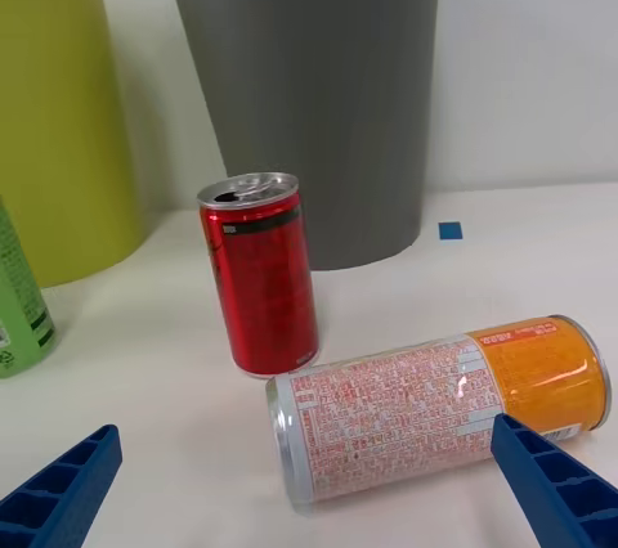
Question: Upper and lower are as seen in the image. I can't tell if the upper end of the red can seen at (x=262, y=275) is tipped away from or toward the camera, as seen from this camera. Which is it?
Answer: Toward the camera

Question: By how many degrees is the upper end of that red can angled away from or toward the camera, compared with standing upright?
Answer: 1 degree away from the camera

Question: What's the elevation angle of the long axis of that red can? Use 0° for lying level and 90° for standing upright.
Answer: 89 degrees

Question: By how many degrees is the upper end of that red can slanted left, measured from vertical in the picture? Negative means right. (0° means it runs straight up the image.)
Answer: 10

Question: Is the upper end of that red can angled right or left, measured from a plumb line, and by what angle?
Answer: 0 degrees

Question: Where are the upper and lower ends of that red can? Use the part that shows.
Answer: (x=244, y=174) and (x=279, y=373)

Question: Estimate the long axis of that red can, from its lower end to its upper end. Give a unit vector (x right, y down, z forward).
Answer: x=-0.12, y=-0.90, z=-0.43

